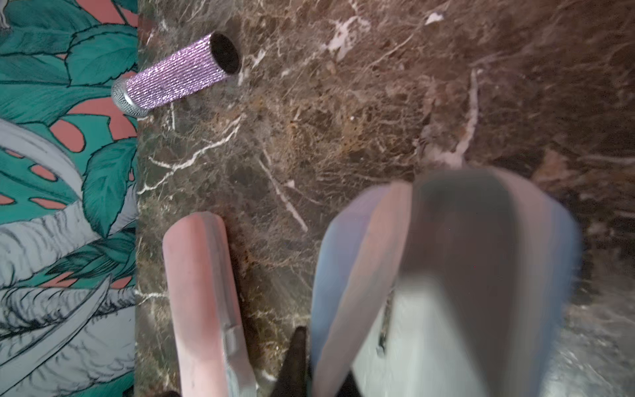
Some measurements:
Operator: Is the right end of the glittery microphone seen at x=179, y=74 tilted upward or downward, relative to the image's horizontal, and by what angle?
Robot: 27° up.
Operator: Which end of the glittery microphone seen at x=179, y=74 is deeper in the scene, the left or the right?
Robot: Left.
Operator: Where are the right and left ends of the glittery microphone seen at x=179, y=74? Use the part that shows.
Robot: x=235, y=46 and x=117, y=106
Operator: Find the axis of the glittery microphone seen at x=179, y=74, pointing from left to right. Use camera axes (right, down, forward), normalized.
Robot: (0.87, 0.01, -0.50)
